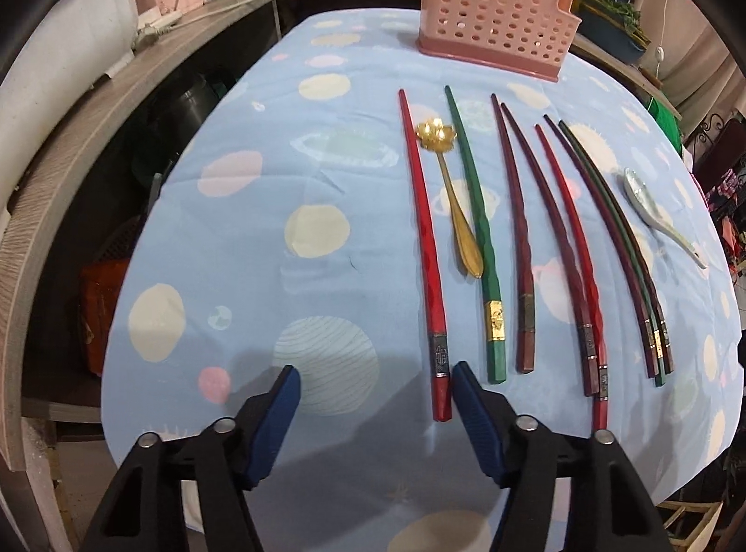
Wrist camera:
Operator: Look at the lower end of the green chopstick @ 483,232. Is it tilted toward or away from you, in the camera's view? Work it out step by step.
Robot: Ends: lower 497,383; upper 446,85
Axis, upper to lower (right, down, forward): x=-0.03, y=0.92, z=-0.40
Result: Toward me.
